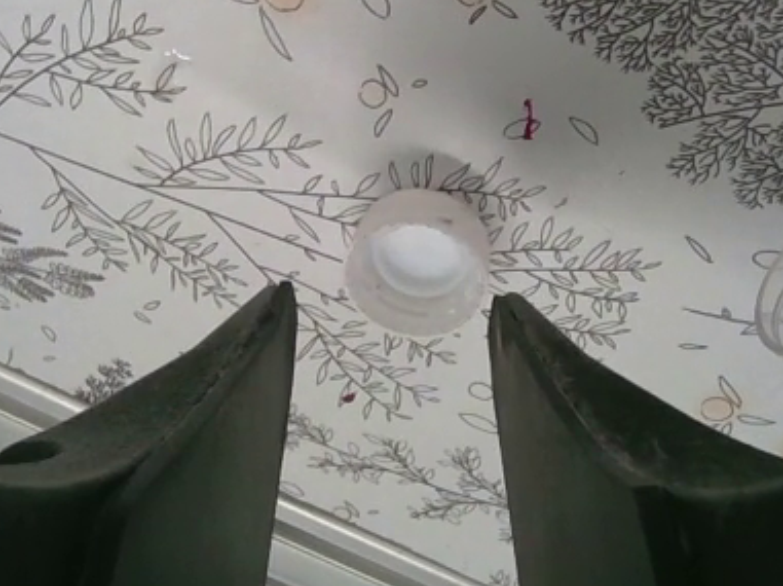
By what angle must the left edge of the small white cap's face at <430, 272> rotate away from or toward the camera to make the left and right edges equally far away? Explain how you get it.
Normal (right, down, forward): [-0.13, 0.50, -0.85]
Result: turn it toward the camera by 6°

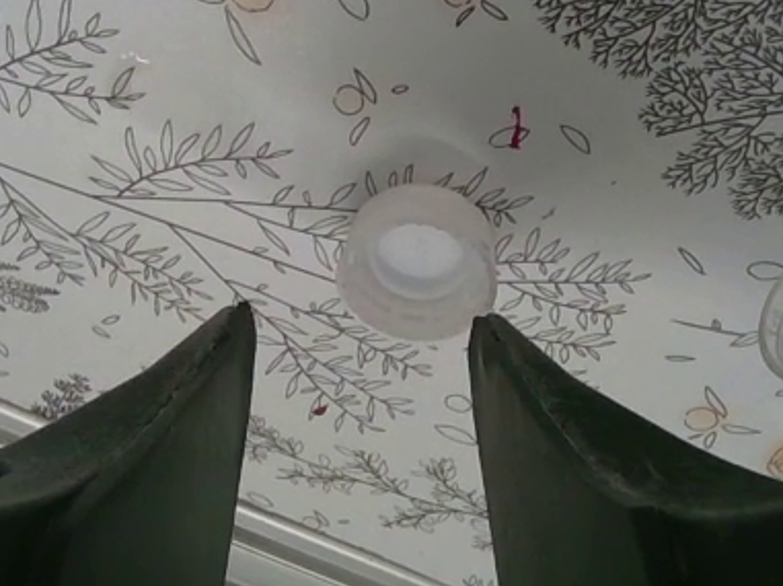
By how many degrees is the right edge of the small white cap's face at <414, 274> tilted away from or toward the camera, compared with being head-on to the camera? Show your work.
Normal (right, down, forward): [-0.01, 0.32, -0.95]
Result: away by 1°

